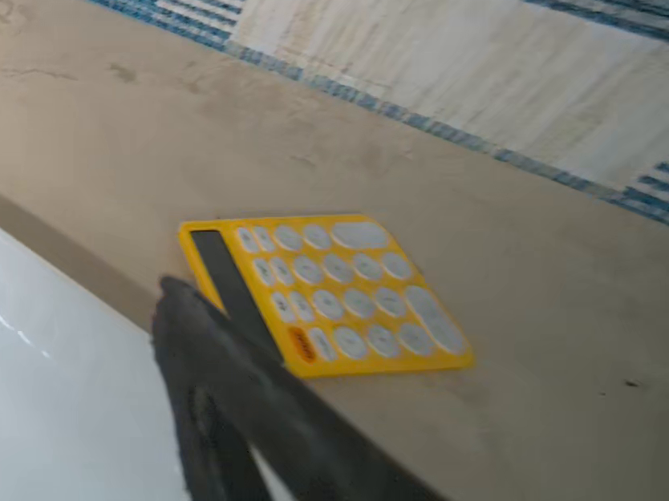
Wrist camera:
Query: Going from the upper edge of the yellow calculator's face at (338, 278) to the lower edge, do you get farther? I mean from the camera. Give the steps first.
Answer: Normal (right, down, forward): (0.49, -0.51, -0.71)
Result: no
